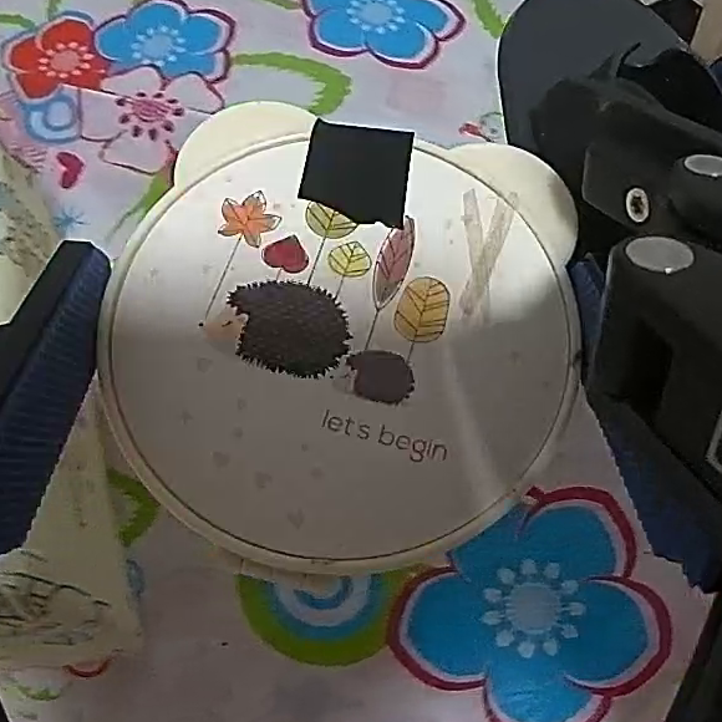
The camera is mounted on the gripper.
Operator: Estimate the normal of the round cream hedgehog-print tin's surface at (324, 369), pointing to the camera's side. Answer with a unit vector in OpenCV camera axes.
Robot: (0.03, -0.27, -0.96)
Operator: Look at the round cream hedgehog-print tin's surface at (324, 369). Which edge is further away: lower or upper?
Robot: Upper
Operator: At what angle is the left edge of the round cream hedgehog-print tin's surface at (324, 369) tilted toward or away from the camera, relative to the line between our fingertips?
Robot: Away by 1°
